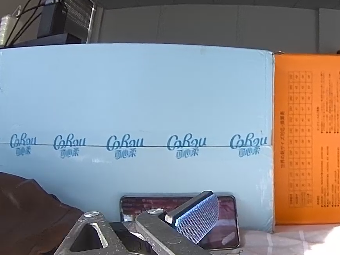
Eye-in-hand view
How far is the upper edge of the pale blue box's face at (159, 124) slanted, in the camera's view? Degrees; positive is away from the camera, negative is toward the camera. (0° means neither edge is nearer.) 1
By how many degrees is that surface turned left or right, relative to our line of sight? left by 4 degrees
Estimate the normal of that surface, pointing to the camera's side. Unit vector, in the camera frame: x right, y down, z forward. (-0.04, -0.01, -1.00)
